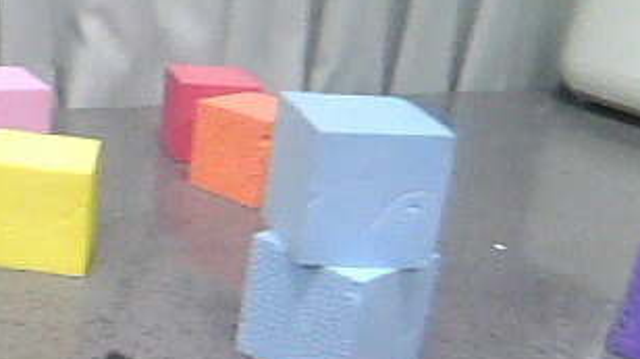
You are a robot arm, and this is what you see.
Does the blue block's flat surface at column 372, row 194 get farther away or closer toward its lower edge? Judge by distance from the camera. farther away
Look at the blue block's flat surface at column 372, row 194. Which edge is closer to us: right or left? the left edge
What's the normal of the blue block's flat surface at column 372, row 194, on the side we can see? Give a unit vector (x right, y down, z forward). x=0.31, y=0.34, z=-0.89
